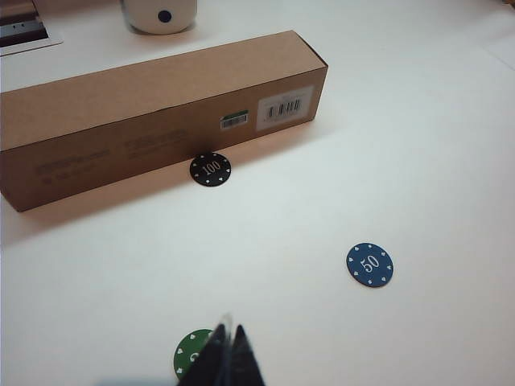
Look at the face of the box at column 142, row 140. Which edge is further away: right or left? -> Right.
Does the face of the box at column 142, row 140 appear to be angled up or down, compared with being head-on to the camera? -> Down.
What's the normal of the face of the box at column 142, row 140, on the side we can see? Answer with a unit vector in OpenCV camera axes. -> [0.45, 0.73, -0.52]
